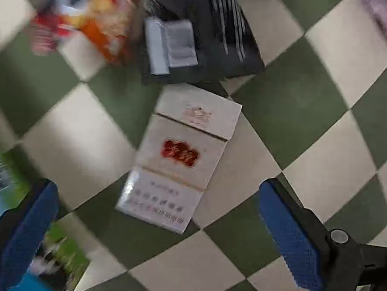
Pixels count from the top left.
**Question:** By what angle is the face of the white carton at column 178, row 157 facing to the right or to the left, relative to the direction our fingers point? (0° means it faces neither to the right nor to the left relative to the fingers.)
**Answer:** left by 3 degrees

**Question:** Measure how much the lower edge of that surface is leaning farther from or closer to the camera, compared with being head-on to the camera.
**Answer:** farther by 17 degrees

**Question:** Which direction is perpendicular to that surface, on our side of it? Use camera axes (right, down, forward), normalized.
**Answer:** x=0.10, y=0.24, z=-0.97

